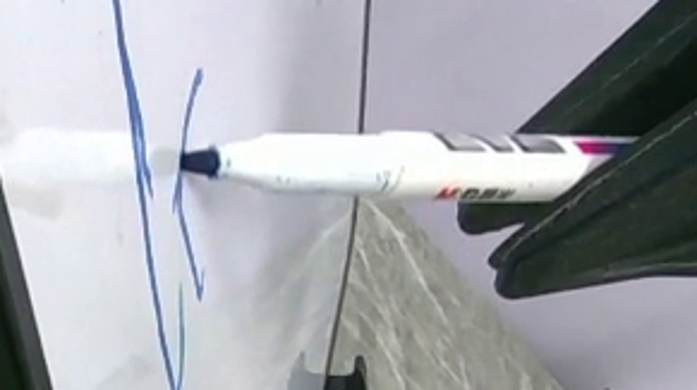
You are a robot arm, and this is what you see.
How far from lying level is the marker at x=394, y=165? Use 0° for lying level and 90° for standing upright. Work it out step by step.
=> Ends: right x=628, y=171; left x=180, y=162
Axis, left to right (right, down, forward): [0.84, 0.03, 0.54]
Up: [0.70, -0.58, -0.41]
Result: 21 deg
